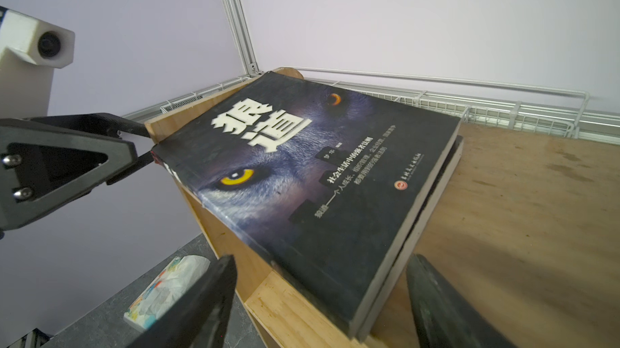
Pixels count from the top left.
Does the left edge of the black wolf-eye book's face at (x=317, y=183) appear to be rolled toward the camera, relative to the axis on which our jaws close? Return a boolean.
False
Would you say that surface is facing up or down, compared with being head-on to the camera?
Up.
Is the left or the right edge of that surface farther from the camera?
Left.
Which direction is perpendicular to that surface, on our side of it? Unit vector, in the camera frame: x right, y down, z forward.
x=-0.17, y=-0.67, z=-0.72
